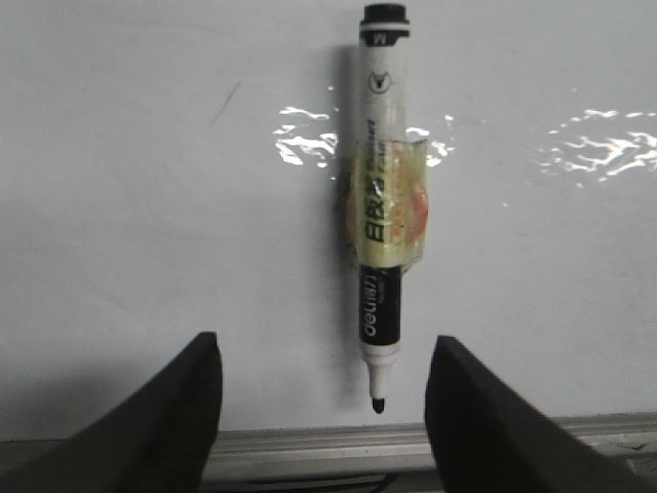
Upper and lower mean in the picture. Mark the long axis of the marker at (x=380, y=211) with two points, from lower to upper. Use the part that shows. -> (x=379, y=413) and (x=382, y=4)
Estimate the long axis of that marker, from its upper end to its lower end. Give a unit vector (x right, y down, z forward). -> (0.01, 0.98, 0.22)
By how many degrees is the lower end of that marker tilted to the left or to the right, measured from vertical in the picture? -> 0 deg
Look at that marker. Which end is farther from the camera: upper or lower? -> the lower end
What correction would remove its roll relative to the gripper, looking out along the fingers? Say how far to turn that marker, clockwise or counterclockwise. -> turn it 3 deg clockwise
